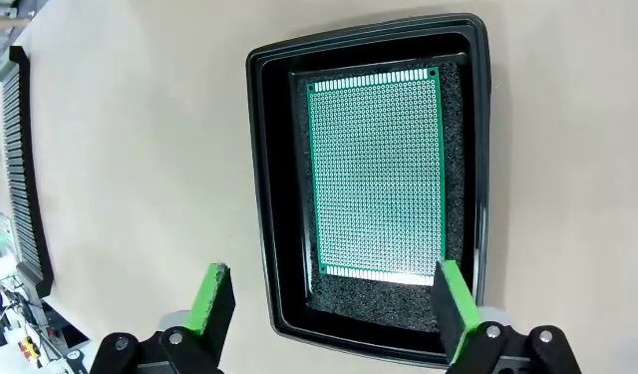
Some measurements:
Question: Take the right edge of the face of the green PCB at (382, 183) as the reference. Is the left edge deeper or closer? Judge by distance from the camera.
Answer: deeper

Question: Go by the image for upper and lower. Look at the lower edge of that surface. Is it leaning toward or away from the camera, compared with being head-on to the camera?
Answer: away

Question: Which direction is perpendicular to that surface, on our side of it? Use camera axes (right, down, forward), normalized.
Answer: x=-0.48, y=0.16, z=-0.86

